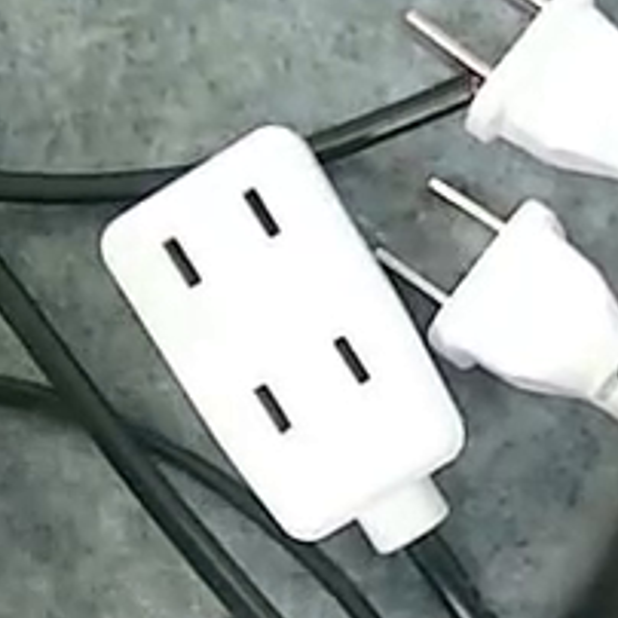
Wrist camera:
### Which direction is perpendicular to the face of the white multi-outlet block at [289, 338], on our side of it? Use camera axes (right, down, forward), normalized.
[-0.11, 0.04, -0.99]

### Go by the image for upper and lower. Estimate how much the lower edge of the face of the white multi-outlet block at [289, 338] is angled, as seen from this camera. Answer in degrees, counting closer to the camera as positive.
-4

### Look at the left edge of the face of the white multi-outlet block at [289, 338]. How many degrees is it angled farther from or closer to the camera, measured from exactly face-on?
Farther from the camera by 7°

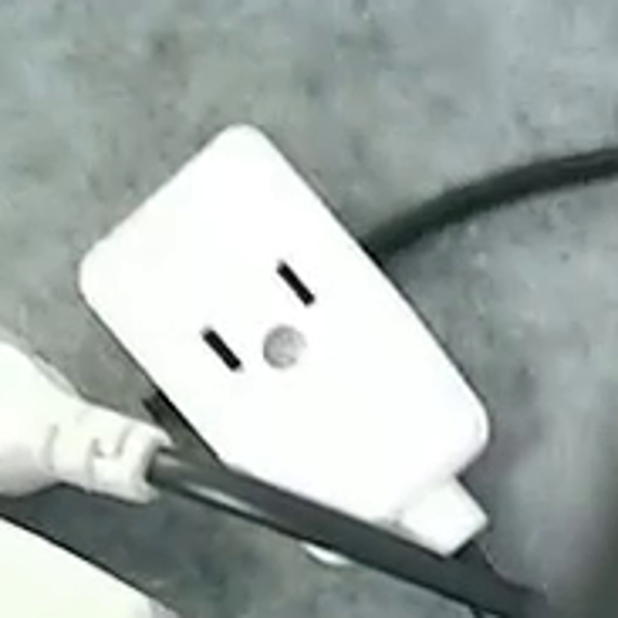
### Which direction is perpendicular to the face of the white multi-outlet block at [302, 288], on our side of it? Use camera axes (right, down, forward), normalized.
[-0.10, -0.16, -0.98]

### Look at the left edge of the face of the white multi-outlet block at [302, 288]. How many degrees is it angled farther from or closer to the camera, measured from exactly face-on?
Farther from the camera by 6°

